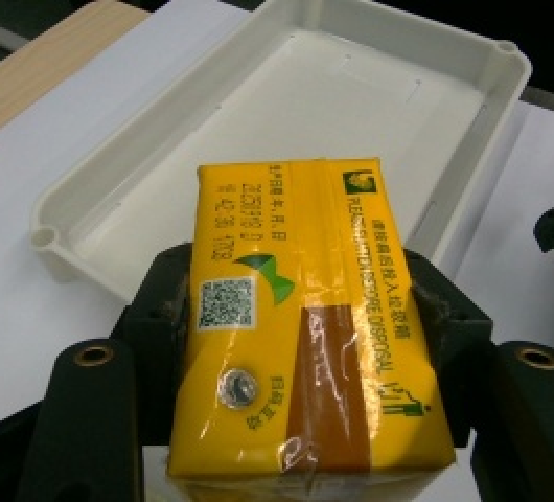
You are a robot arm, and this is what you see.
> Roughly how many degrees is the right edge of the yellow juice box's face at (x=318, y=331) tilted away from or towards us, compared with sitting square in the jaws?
Away by 3 degrees.
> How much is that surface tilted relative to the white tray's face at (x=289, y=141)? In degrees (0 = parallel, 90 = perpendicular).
6 degrees.
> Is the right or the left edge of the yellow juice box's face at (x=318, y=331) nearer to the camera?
Left.
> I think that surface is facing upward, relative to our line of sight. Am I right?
Yes.
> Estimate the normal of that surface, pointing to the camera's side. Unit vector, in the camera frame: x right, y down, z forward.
[0.11, -0.61, -0.78]
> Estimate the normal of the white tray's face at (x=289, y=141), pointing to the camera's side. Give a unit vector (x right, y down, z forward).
[0.06, -0.54, -0.84]
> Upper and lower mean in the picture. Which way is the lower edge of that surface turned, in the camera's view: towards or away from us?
Towards.
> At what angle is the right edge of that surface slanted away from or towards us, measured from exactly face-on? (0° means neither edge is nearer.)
Away by 6 degrees.
